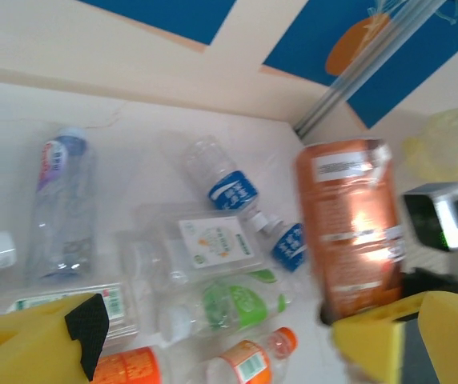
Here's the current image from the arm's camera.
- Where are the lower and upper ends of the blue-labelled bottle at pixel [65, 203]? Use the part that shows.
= [60, 281] and [70, 126]
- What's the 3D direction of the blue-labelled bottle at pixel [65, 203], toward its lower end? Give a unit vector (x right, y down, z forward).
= [0.18, 0.86, -0.47]
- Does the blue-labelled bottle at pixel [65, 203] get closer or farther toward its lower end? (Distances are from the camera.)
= Closer
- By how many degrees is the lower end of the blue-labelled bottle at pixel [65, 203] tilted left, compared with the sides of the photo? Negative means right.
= 4
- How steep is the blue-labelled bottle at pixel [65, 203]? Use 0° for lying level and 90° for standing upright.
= 6 degrees
